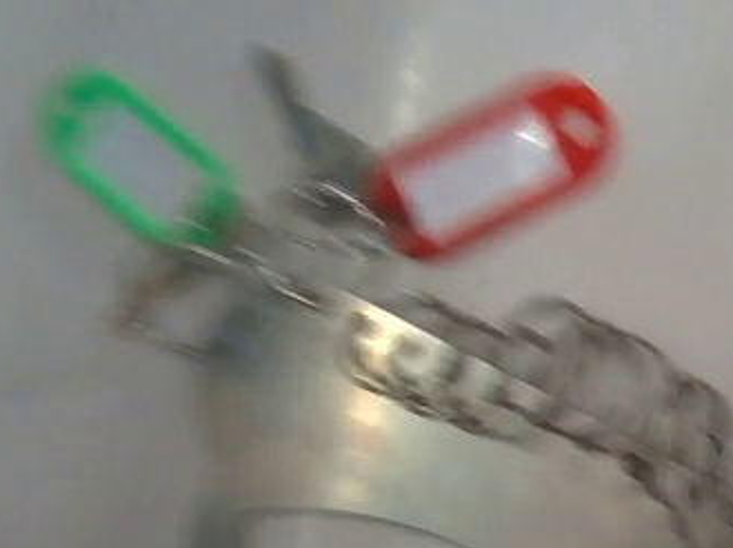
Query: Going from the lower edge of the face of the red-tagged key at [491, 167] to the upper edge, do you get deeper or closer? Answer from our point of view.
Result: deeper
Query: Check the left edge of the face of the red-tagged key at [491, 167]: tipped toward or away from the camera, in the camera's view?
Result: away
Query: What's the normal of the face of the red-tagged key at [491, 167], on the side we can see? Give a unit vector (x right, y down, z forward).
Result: x=-0.42, y=-0.24, z=-0.88
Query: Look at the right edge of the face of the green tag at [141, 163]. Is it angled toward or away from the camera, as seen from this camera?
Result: toward
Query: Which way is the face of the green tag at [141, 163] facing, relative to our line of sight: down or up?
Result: up
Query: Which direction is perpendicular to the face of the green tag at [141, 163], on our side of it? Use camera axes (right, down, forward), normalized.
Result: x=-0.41, y=-0.25, z=-0.88
